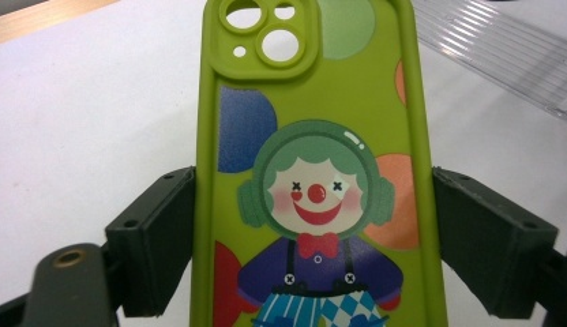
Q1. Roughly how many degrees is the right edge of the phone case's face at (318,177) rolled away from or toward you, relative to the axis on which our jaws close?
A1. 0°

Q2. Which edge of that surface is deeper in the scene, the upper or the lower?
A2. upper

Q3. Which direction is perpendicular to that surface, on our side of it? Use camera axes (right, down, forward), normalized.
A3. [-0.01, -0.19, -0.98]

